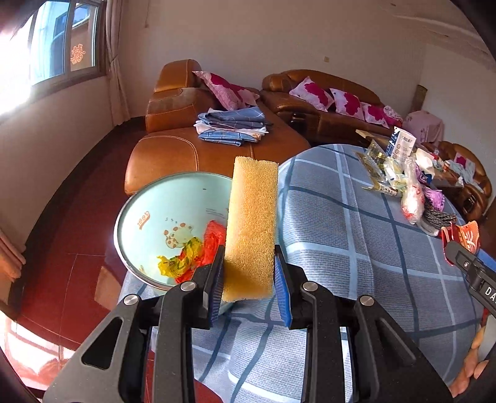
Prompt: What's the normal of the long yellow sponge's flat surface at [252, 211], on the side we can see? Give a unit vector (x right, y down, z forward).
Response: x=0.14, y=-0.28, z=-0.95

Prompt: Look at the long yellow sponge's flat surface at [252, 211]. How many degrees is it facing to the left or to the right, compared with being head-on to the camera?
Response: Right by 9 degrees.

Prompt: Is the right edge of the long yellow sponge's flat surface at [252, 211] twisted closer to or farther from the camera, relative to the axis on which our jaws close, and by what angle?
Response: Farther by 7 degrees.

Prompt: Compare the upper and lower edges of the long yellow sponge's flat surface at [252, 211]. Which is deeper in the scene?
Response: Upper.

